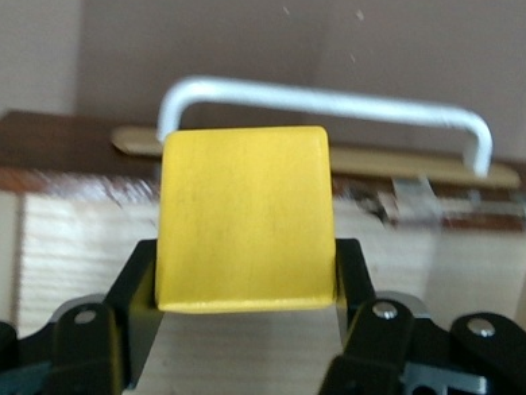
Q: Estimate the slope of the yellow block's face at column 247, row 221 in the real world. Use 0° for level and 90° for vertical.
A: 37°.
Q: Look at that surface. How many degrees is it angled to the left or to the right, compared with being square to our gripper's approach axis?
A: 0°.
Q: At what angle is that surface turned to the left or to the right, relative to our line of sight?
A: 4° to the left.
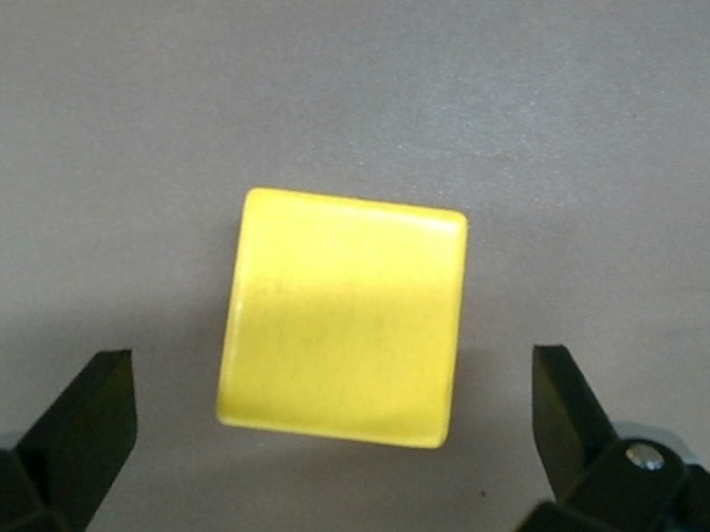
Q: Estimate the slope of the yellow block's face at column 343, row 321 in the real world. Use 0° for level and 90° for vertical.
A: 1°.
